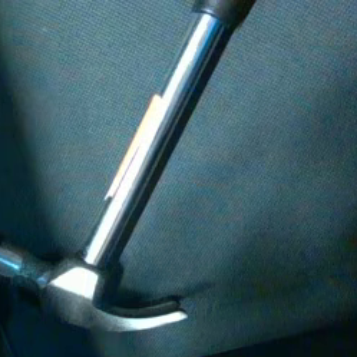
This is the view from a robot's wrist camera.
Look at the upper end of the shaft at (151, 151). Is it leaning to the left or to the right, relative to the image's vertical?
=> to the right
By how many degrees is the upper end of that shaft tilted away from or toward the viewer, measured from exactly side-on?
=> 0°
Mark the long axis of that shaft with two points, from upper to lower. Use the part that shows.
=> (217, 18) and (93, 266)
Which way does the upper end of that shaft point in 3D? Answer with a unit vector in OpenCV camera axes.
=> (0.45, -0.89, -0.02)
